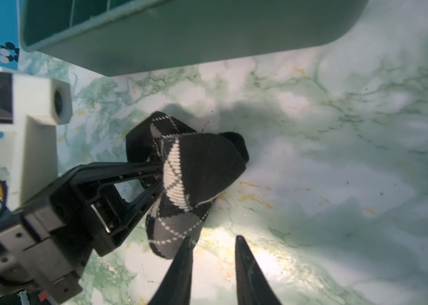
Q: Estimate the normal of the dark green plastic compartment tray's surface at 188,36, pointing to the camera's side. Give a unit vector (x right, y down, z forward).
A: x=-0.06, y=0.99, z=0.12
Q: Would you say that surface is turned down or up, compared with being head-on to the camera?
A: down
